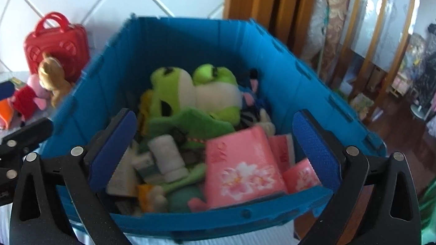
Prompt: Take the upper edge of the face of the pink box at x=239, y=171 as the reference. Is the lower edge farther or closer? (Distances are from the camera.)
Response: Closer.

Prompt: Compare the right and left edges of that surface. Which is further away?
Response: Left.

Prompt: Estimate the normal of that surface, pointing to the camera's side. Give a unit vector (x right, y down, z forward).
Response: x=-0.37, y=-0.76, z=-0.54

